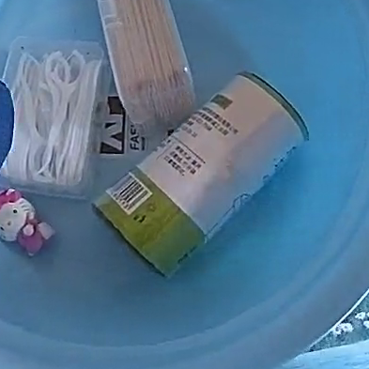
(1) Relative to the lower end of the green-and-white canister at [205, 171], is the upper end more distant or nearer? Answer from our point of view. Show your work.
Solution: Ends: upper [279, 92]; lower [129, 246]
Axis, lower to upper (right, down, forward): x=0.69, y=-0.72, z=0.10
Result: more distant
